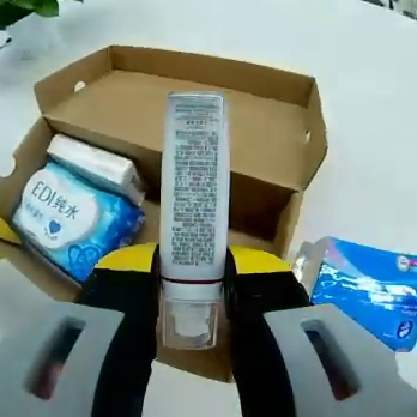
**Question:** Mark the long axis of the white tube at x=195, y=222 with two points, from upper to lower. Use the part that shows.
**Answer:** x=197, y=91 and x=190, y=350

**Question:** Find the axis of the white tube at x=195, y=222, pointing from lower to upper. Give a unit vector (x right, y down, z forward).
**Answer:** x=0.02, y=-0.99, z=-0.17

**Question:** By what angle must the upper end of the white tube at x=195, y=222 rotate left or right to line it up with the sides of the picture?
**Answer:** turn it 1 deg left

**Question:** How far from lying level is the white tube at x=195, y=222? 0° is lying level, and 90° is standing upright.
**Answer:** 31 deg

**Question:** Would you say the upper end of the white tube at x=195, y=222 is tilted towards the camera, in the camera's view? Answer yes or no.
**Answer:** yes

